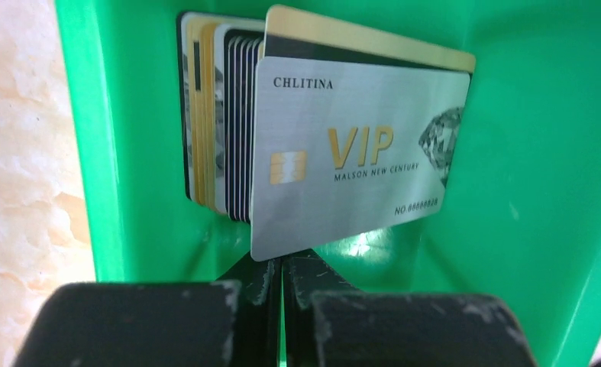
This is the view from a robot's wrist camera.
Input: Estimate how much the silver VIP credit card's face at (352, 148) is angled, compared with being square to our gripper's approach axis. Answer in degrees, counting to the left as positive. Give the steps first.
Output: Normal (right, down, forward): [0.54, 0.30, -0.79]
Fingers: [-0.03, -0.76, 0.65]
Result: -33
